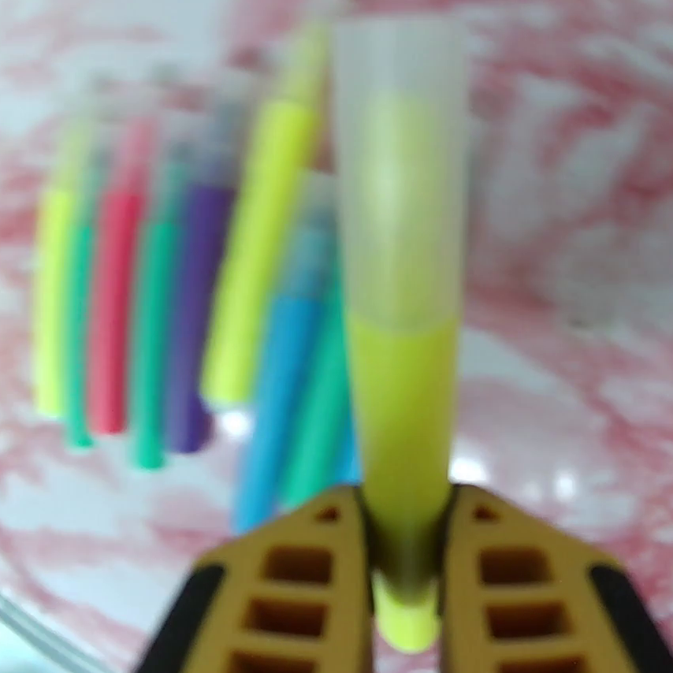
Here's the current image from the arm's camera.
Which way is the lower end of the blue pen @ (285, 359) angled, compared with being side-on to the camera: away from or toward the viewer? Away
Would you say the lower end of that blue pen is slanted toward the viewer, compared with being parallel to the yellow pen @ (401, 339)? Yep
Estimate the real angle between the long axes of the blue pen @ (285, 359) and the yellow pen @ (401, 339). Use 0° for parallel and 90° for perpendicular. 21°
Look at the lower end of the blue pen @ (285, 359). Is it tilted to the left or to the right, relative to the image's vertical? Left
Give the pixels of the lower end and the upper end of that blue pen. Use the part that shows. (250, 537) and (330, 177)
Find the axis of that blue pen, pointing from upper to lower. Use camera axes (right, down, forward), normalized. [-0.24, 0.93, 0.29]
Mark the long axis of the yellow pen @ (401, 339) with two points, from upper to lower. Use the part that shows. (398, 16) and (407, 652)
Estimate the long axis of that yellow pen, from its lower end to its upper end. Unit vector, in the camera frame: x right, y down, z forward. [-0.06, -0.87, -0.49]
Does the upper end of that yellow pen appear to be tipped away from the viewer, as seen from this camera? Nope
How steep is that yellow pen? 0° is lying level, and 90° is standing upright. 14°
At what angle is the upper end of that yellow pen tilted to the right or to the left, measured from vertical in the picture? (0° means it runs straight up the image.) Left by 1°
